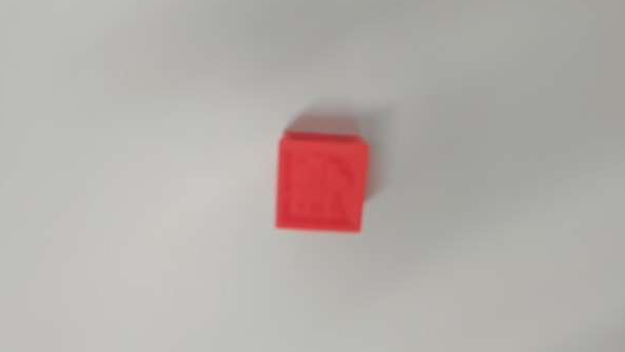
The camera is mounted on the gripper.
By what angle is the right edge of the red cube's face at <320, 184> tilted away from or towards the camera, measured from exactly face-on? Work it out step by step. Normal (right, down, forward): (0.01, 0.15, -0.99)
Result: 1° away.
